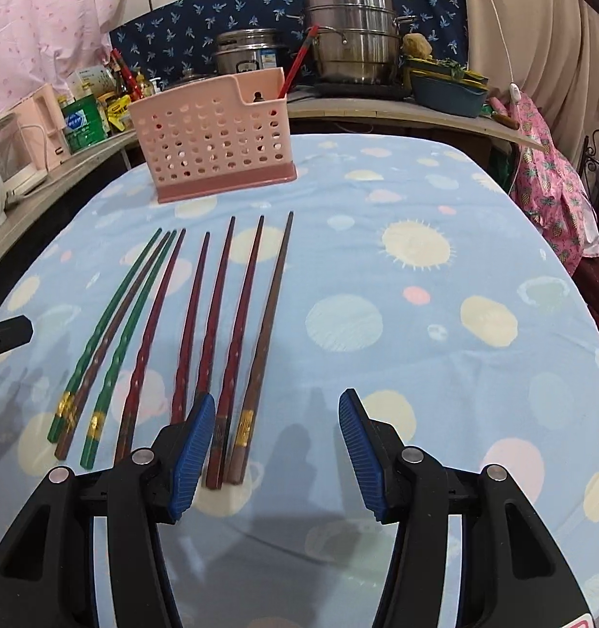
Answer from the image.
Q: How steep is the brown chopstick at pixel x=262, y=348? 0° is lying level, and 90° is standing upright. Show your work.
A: Ends: upper x=292, y=211; lower x=233, y=484
Axis, lower to upper (right, down, forward): [0.10, -0.75, 0.65]
Up: [-0.08, -0.66, -0.75]
Result: 0 degrees
